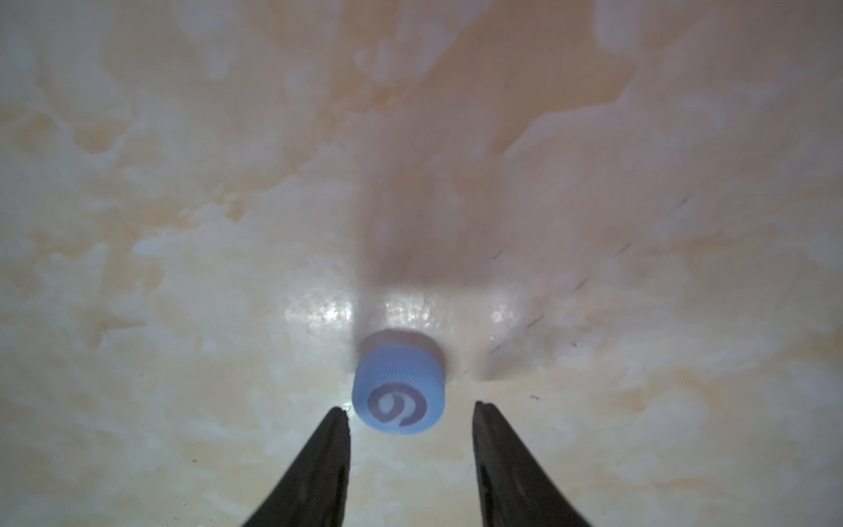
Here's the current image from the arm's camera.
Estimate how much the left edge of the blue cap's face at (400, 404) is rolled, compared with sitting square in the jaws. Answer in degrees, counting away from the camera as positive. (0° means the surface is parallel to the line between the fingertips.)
2
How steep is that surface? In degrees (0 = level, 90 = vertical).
1 degree.
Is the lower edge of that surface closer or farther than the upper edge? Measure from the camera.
Farther.
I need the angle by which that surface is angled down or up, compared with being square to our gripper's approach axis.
0 degrees.
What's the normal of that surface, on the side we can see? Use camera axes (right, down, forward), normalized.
x=-0.01, y=0.47, z=-0.88
